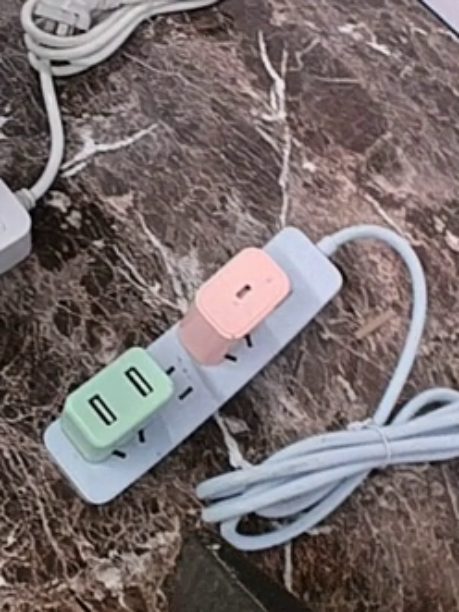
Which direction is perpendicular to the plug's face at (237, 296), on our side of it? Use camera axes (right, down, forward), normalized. x=0.27, y=-0.36, z=-0.89
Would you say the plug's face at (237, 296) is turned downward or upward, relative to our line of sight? Up.
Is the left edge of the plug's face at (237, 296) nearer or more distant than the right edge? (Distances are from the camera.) Nearer.
